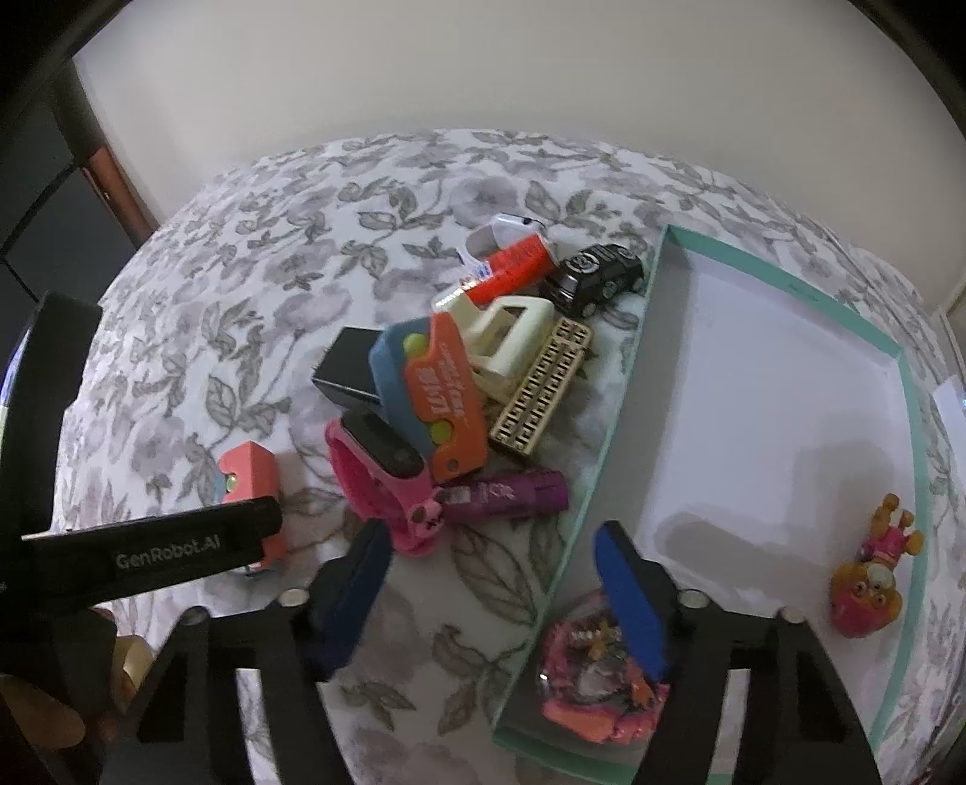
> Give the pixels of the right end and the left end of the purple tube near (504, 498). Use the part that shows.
(567, 488) and (440, 505)
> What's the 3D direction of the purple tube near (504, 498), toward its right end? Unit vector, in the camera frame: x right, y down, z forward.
x=0.99, y=-0.14, z=-0.03
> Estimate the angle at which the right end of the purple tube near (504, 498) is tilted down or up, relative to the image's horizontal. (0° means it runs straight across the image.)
up by 8°
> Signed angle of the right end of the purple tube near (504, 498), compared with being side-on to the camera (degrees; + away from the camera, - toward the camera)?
-1
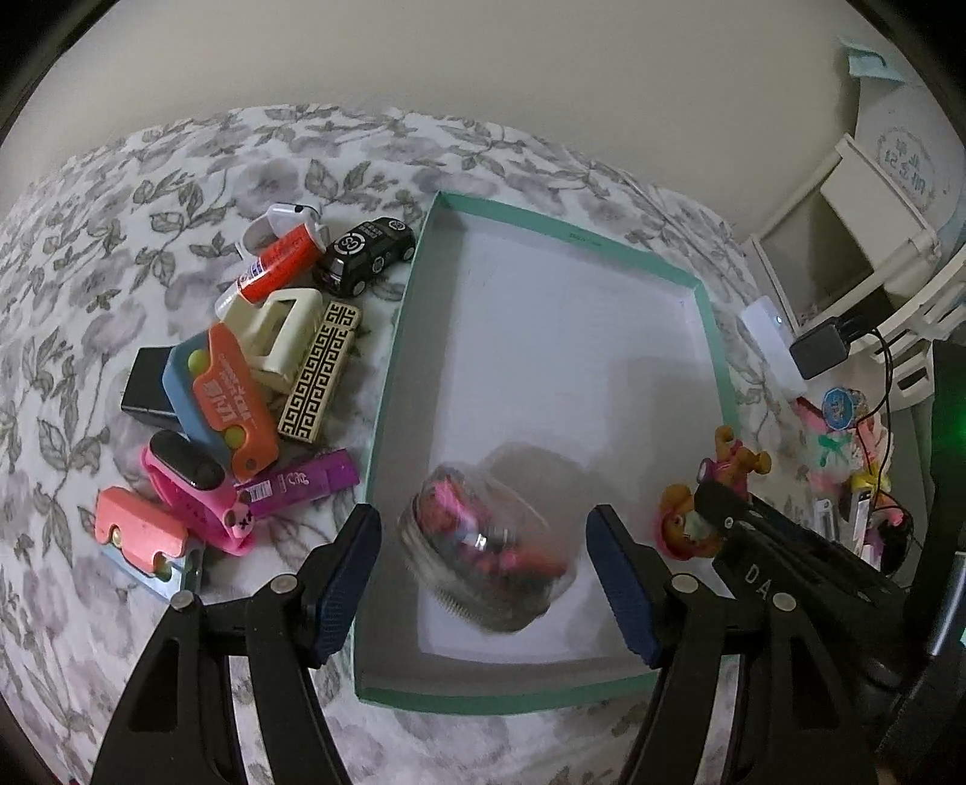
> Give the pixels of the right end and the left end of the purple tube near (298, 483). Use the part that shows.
(354, 463) and (242, 503)
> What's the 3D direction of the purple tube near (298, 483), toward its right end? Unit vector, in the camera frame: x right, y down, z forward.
x=0.86, y=-0.29, z=0.42
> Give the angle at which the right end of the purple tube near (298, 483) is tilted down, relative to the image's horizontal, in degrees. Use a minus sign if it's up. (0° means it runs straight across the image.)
-20
